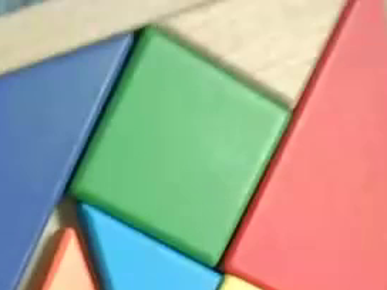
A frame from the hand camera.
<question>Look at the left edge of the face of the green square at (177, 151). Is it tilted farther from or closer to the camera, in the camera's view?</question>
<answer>closer to the camera</answer>
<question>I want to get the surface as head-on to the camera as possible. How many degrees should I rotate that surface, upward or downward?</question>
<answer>turn it 8° downward</answer>
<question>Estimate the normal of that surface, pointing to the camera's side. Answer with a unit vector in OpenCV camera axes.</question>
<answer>x=0.35, y=-0.13, z=-0.93</answer>
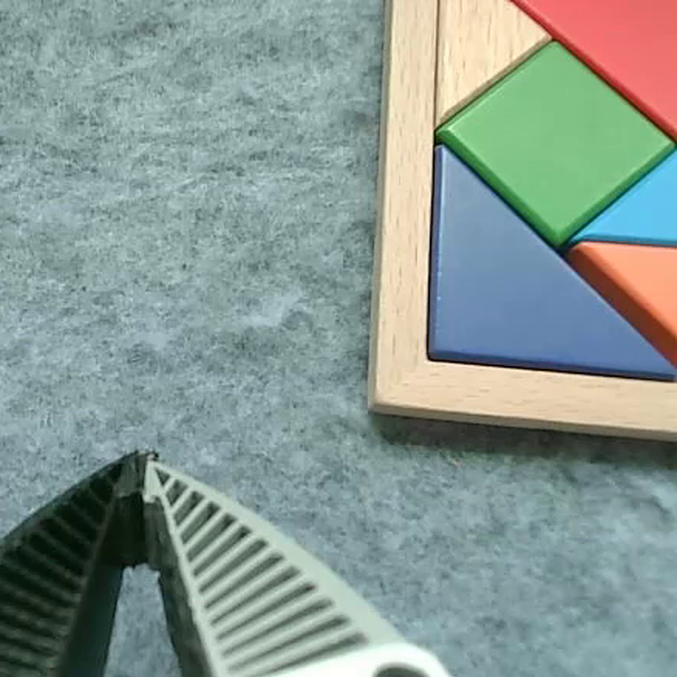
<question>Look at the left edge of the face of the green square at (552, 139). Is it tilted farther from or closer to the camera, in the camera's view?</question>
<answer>closer to the camera</answer>
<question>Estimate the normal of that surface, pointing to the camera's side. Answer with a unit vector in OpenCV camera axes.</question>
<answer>x=0.12, y=-0.32, z=-0.94</answer>
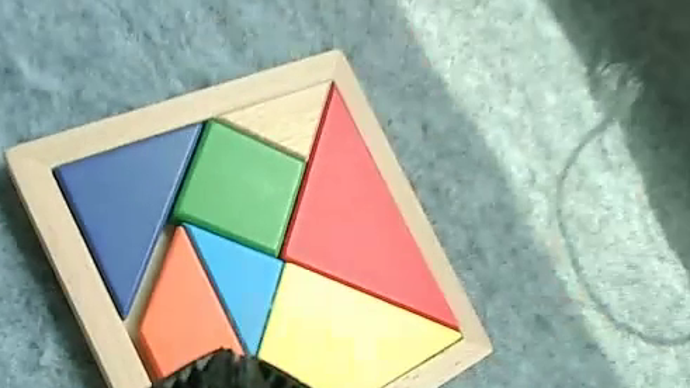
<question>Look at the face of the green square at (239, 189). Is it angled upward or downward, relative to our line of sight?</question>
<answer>upward</answer>
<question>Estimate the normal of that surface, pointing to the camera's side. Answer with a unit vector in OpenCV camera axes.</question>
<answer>x=0.46, y=-0.34, z=-0.82</answer>
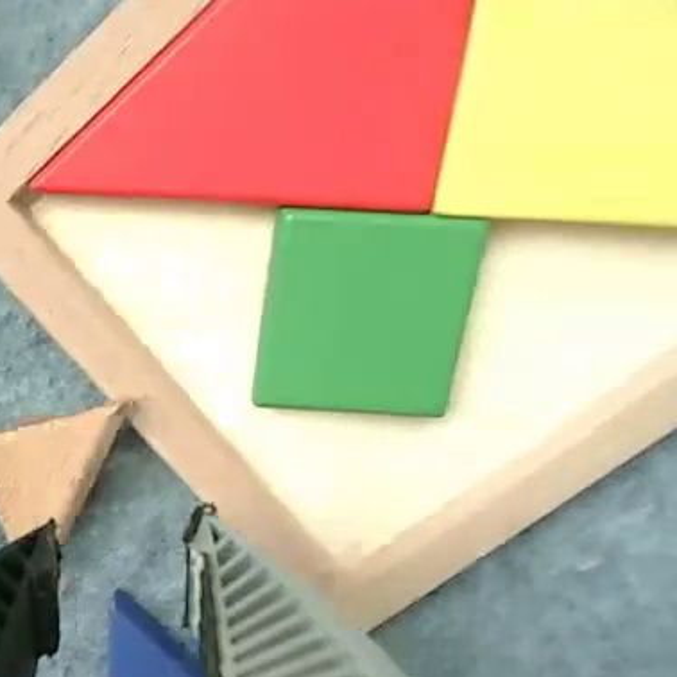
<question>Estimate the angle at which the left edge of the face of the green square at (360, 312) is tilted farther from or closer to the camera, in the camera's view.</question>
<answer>12° closer to the camera</answer>
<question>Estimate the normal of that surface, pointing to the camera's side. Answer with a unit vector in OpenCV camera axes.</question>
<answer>x=0.18, y=0.26, z=-0.95</answer>
